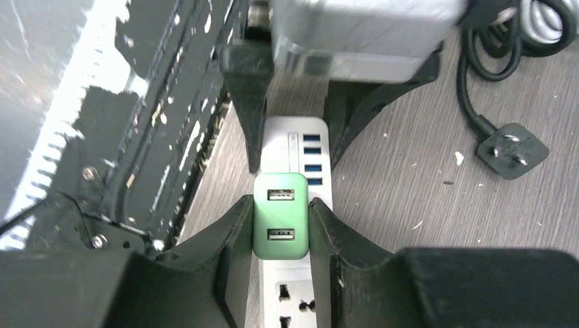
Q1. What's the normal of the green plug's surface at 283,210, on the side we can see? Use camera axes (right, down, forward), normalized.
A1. [0.04, -0.22, -0.97]

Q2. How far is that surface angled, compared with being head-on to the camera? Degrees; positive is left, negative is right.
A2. -1

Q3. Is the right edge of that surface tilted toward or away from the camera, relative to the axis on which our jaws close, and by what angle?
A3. 1° away

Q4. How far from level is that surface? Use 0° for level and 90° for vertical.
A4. 8°

